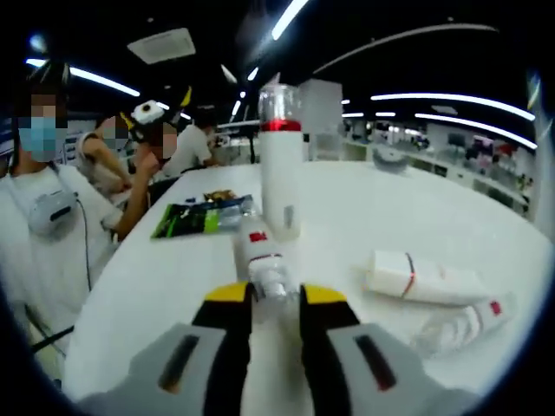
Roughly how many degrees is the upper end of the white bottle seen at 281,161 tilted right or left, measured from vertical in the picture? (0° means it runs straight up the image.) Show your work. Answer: Ends: upper 279,84; lower 281,240
Result: Left by 1 degree
